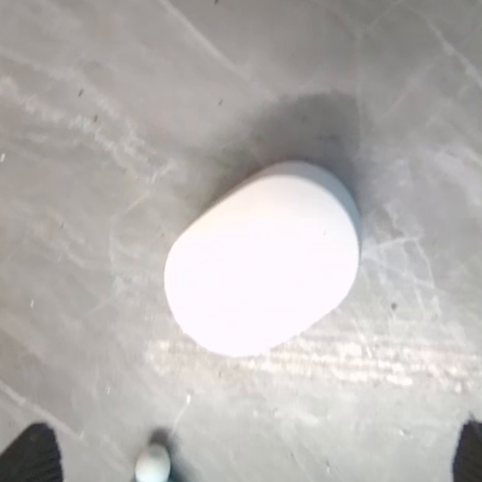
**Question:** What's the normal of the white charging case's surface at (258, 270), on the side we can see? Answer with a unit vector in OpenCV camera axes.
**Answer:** x=-0.25, y=0.37, z=-0.89

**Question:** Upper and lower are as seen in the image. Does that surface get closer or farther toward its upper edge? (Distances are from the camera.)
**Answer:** closer

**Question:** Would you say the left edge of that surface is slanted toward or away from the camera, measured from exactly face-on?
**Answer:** away from the camera

